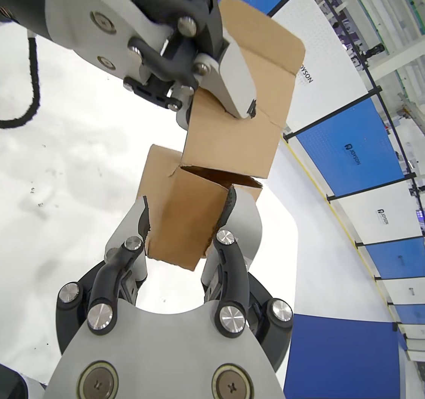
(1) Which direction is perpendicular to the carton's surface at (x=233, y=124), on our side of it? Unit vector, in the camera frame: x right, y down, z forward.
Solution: [0.44, 0.32, -0.84]
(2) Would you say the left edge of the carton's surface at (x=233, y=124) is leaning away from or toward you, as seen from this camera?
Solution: Toward.
